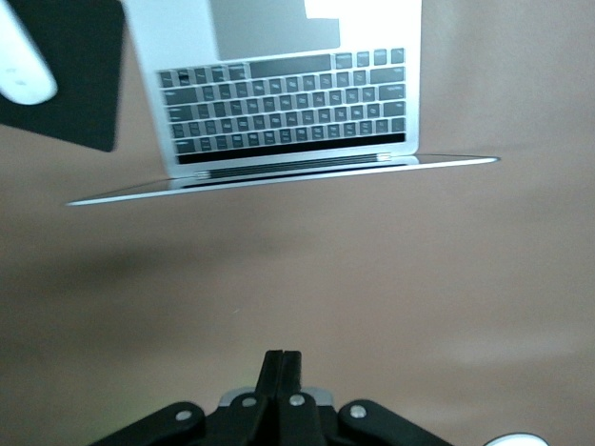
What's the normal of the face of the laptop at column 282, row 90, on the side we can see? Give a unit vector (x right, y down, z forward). (0.01, 0.36, -0.93)
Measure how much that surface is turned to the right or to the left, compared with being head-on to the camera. 2° left.
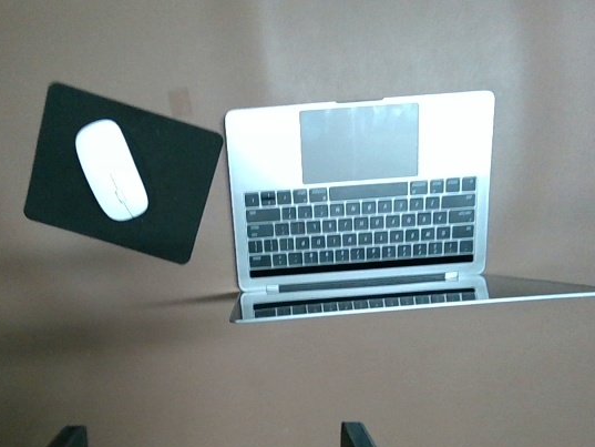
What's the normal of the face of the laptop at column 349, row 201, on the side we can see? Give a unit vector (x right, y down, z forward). (0.12, 0.12, -0.99)
